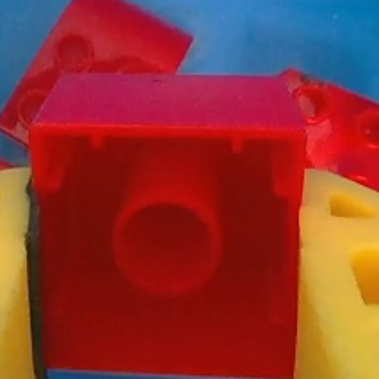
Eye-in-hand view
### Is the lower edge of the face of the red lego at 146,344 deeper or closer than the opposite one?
Deeper

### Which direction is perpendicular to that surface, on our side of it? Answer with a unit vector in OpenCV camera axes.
[0.02, 0.30, -0.96]

